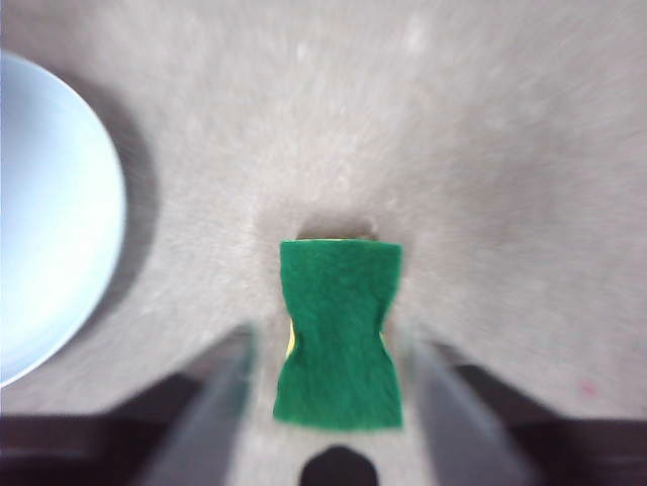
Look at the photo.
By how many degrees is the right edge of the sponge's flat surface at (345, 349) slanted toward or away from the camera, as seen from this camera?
5° away
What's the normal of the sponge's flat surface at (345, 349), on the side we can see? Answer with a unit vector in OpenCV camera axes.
(0.04, -0.10, -0.99)
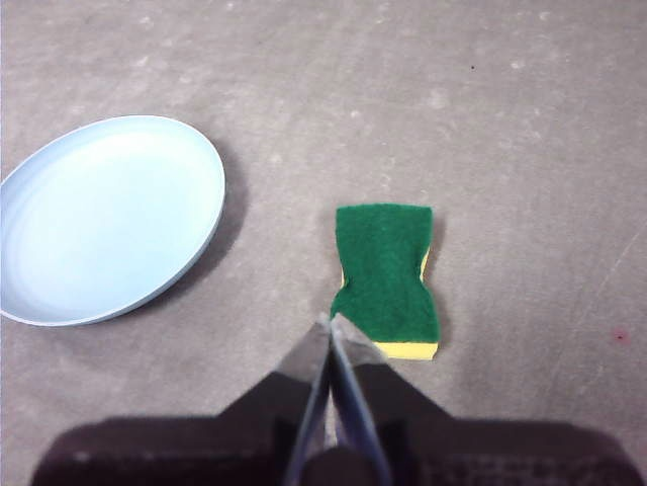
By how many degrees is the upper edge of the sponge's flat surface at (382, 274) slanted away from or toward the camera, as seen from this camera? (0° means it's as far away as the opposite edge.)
25° away
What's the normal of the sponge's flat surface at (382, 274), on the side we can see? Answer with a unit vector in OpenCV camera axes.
(-0.12, -0.48, -0.87)
